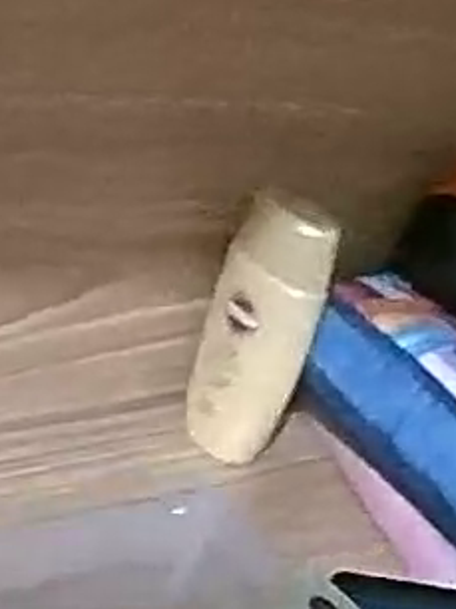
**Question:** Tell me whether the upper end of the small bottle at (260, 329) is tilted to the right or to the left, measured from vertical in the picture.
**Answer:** Right.

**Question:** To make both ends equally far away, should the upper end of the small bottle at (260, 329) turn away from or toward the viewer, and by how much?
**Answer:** Turn it 26° away from the viewer.

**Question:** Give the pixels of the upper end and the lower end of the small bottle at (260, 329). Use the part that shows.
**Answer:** (301, 198) and (216, 459)

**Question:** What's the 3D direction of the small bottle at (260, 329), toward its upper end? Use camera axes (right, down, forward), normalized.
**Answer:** [0.27, -0.87, -0.42]

